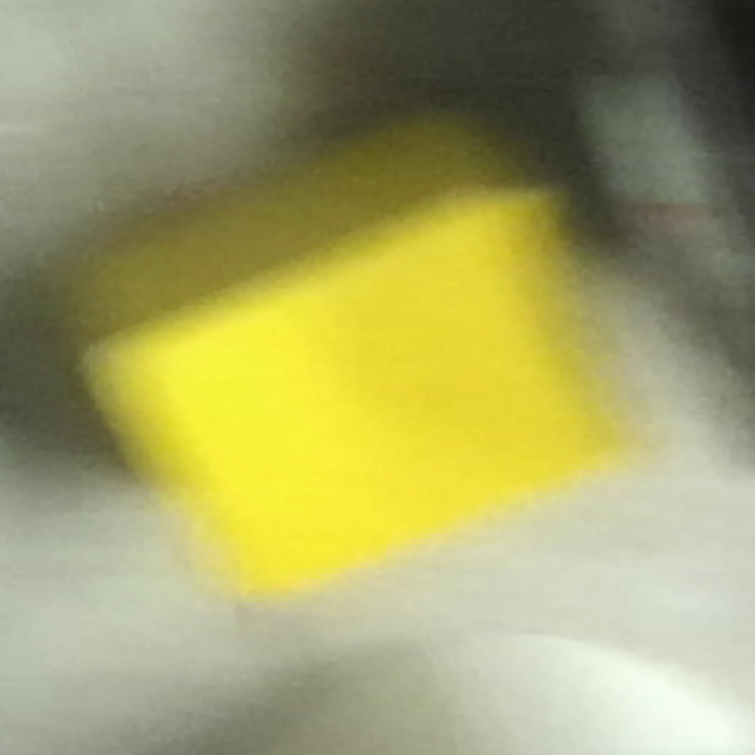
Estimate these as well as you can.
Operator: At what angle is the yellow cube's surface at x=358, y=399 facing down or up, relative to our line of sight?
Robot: 31 degrees down
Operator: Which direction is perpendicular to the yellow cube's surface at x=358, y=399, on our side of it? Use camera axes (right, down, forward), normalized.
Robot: [0.25, 0.50, -0.83]
